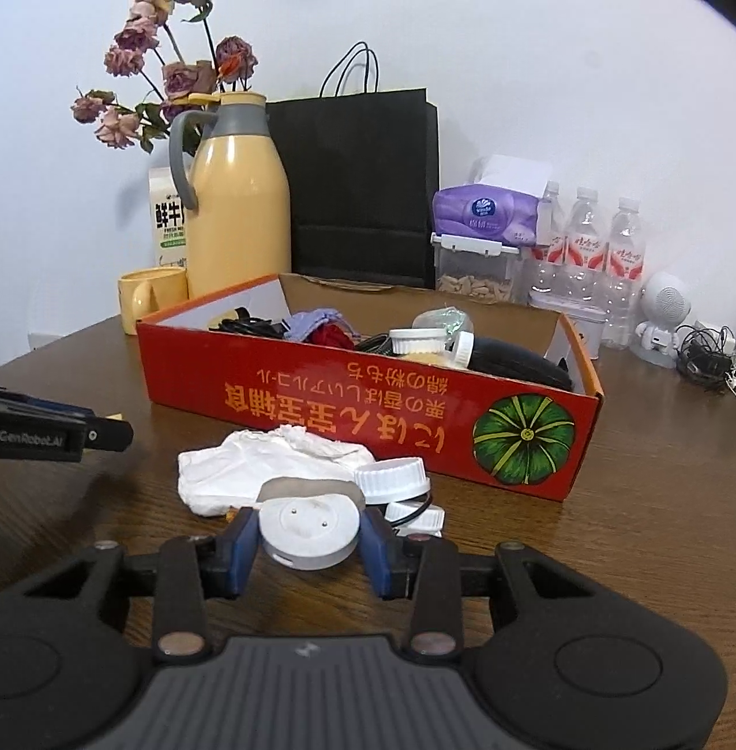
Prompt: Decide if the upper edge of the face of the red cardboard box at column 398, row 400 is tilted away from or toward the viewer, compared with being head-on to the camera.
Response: Toward the viewer

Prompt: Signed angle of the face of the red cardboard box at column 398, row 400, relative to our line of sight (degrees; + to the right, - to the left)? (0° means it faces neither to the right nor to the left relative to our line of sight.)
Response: -17

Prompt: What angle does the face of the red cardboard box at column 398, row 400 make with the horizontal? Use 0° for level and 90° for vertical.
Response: 87°

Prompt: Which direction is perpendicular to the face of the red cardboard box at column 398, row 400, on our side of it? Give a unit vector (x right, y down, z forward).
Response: (-0.32, 0.39, -0.86)

